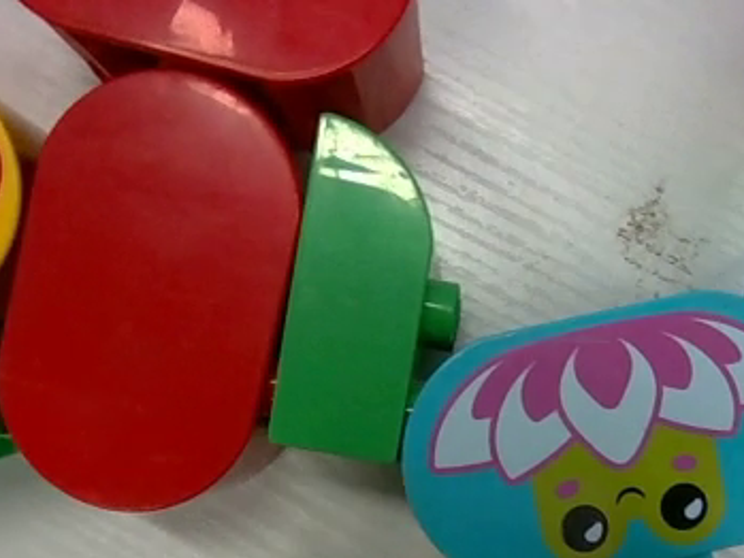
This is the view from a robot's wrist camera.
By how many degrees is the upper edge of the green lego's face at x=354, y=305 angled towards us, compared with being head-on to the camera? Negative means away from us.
-8
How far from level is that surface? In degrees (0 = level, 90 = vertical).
0 degrees.
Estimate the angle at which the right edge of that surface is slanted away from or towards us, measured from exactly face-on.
Towards by 7 degrees.
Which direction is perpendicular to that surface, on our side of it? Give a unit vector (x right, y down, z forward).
x=-0.10, y=-0.16, z=-0.98
